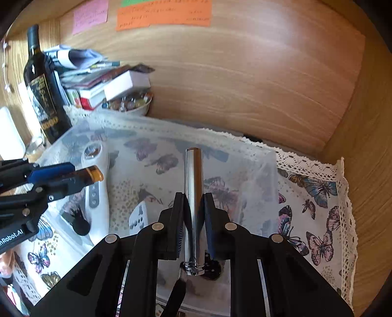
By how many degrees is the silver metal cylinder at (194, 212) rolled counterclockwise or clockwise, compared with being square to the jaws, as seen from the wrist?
0 degrees
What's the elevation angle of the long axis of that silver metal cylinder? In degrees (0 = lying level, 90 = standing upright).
16 degrees
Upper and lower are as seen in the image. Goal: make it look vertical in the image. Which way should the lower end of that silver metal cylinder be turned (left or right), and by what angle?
0 degrees
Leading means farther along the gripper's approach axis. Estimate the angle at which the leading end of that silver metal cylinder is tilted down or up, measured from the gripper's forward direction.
48 degrees up
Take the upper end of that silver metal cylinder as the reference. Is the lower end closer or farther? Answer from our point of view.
closer
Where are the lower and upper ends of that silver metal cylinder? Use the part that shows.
(193, 275) and (194, 147)
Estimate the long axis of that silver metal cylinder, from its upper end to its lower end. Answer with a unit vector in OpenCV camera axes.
(0.01, 0.88, -0.47)
